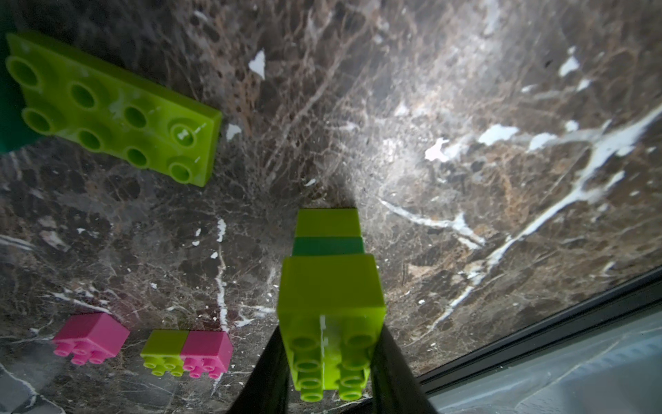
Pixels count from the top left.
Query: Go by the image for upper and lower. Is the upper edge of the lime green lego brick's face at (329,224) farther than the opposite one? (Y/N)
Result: Y
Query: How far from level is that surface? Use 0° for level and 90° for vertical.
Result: 89 deg
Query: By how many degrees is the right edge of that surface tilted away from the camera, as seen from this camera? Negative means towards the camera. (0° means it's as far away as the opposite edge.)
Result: -1
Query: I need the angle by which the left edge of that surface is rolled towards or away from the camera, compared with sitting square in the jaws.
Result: 1 deg away from the camera
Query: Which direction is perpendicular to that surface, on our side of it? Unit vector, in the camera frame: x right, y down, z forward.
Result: (0.00, -0.79, -0.61)
